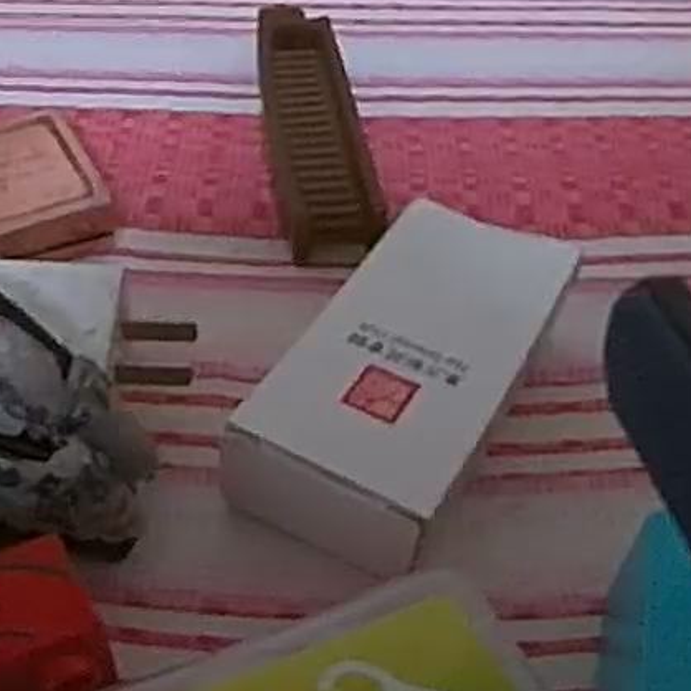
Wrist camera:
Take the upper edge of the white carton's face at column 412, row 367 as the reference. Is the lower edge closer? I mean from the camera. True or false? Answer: true
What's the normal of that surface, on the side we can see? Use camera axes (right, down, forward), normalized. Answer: (0.05, -0.67, -0.74)
